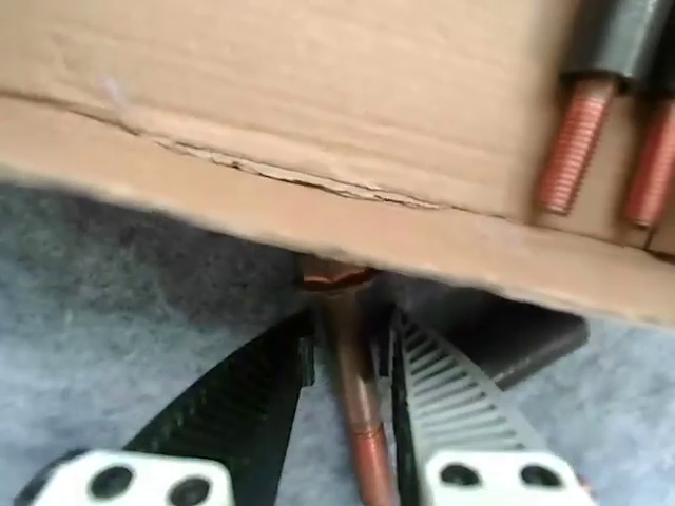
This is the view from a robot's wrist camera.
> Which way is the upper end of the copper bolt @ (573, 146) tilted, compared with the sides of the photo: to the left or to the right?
to the right
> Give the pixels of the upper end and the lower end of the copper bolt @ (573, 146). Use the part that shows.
(600, 76) and (547, 210)
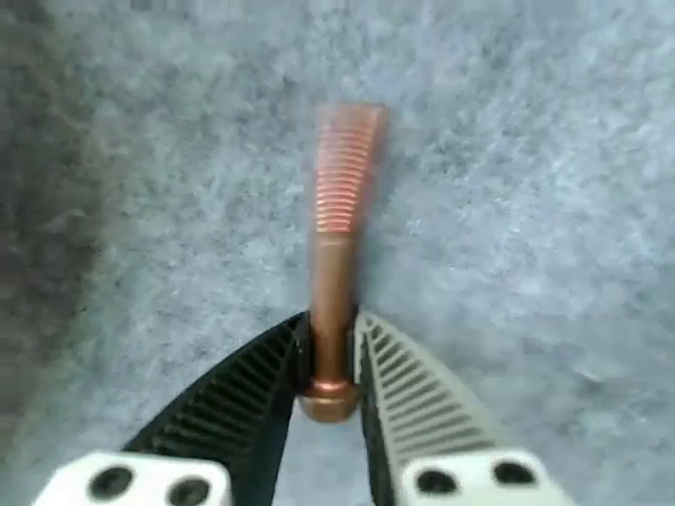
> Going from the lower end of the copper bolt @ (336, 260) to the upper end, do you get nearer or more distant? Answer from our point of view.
nearer
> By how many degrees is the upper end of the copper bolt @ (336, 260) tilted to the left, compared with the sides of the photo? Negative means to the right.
-5
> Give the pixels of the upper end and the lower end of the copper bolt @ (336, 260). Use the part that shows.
(349, 103) and (323, 421)
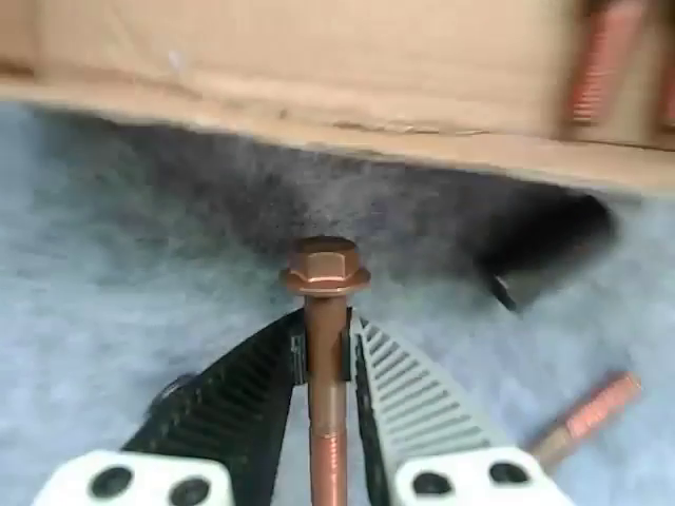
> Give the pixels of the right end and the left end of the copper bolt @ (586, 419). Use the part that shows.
(636, 376) and (536, 460)
